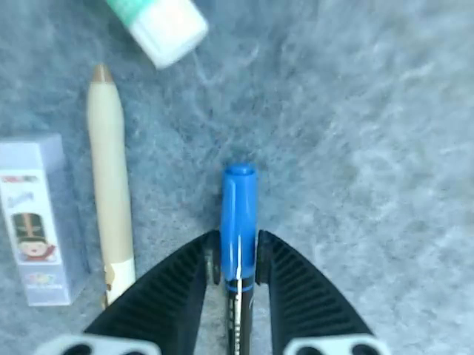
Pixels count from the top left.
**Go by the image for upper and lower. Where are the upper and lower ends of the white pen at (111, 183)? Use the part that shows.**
(99, 64) and (121, 301)

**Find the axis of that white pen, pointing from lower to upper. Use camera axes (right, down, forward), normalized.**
x=0.00, y=-0.97, z=-0.23

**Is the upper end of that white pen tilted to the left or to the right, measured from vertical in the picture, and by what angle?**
Left by 5 degrees.

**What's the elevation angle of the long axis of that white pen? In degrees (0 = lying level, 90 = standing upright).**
2 degrees.

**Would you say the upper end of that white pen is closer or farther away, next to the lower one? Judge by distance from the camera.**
Closer.

